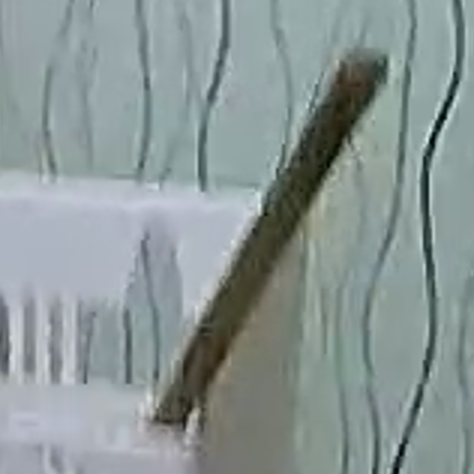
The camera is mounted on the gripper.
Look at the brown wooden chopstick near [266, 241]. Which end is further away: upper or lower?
Lower.
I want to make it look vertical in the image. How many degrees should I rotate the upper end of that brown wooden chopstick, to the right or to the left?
Turn it 29 degrees left.
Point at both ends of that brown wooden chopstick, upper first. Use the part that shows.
[372, 51] and [162, 431]
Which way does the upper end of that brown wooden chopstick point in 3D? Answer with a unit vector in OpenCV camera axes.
[0.32, -0.61, -0.72]
